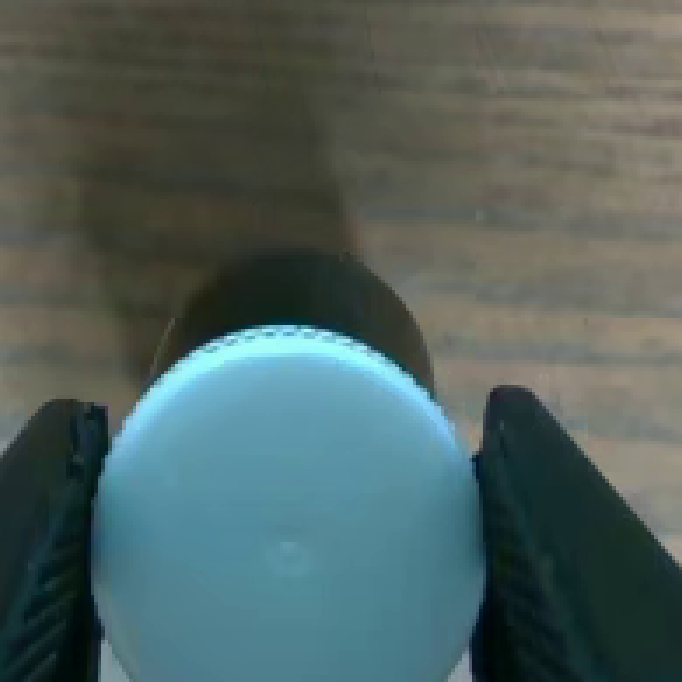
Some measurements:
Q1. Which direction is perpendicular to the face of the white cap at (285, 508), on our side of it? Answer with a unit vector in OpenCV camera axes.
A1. [0.02, 0.01, -1.00]

